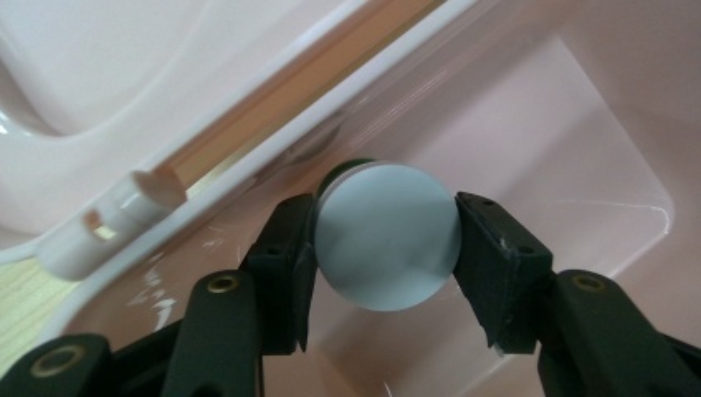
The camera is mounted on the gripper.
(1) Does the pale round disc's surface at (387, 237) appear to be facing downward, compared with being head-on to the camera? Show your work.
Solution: Normal (right, down, forward): x=0.10, y=0.12, z=-0.99
Result: Yep
